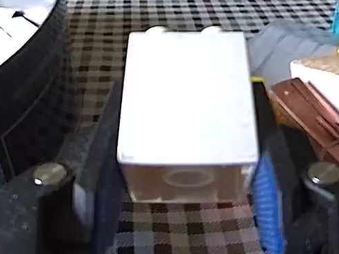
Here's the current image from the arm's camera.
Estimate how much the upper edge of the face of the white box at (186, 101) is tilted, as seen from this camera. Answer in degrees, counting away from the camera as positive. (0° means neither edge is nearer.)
30
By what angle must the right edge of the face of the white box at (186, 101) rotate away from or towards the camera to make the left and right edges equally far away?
turn it away from the camera by 1°
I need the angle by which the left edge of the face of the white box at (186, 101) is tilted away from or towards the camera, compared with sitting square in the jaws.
away by 2°
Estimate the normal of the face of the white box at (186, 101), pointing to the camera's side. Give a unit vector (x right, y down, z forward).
x=-0.05, y=-0.44, z=-0.89
